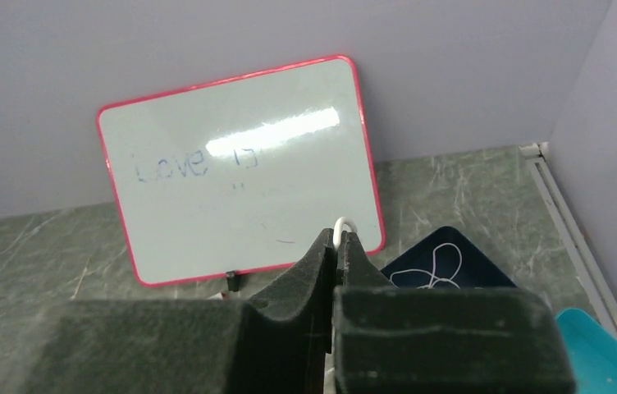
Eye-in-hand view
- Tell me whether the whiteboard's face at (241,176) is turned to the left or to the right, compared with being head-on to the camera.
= Left
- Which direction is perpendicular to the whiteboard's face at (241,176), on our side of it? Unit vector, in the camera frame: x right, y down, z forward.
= x=-0.21, y=0.14, z=-0.97
